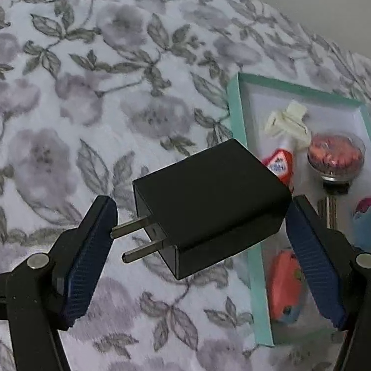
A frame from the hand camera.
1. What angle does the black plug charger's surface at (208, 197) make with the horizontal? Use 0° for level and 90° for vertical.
19°
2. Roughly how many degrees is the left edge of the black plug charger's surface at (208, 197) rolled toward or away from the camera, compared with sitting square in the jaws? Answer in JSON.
{"direction": "toward", "degrees": 1}
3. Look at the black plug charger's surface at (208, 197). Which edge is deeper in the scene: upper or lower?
the upper edge
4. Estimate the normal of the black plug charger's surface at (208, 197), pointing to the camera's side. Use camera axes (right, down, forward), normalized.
[0.00, -0.42, -0.91]
